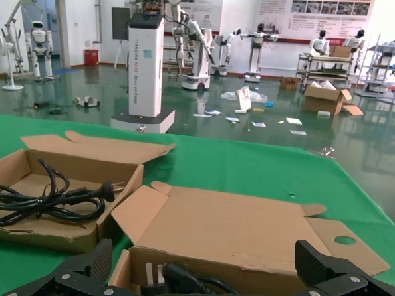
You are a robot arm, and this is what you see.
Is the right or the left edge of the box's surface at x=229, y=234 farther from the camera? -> Right
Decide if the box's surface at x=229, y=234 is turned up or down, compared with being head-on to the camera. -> Up
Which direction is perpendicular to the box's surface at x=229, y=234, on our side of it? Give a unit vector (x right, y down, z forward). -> (0.09, -0.98, -0.18)
